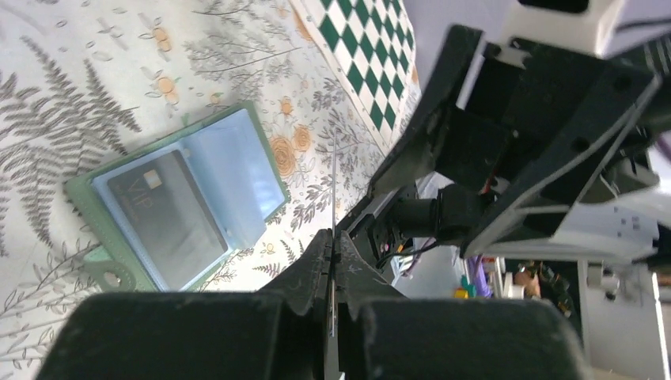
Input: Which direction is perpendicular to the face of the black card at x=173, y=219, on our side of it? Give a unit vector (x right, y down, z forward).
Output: (0.81, -0.07, -0.58)
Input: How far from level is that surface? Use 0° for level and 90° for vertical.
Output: 2°
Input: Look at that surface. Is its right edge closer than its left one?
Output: no
